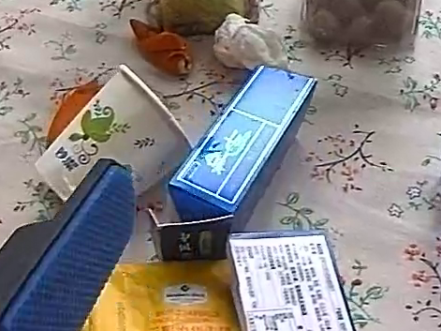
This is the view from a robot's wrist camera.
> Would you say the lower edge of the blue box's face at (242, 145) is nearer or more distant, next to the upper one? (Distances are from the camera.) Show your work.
Normal (right, down, forward): (-0.06, -0.60, -0.80)
Result: nearer
